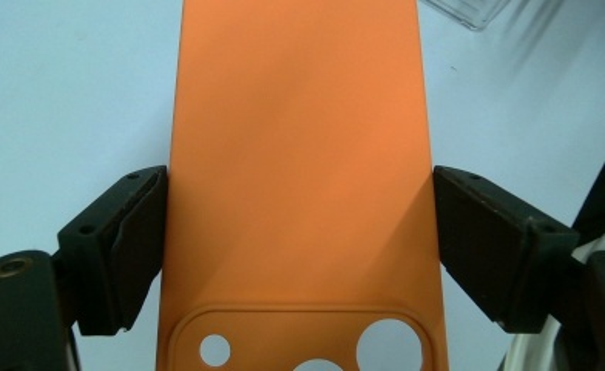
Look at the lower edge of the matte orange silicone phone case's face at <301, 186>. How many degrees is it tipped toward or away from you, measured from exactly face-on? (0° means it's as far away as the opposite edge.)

10 degrees toward me

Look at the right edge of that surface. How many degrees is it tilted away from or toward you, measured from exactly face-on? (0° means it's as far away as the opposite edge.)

5 degrees away from me

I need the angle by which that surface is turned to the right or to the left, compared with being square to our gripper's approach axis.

1 degree to the right

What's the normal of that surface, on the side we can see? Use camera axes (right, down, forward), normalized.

[0.09, -0.18, -0.98]

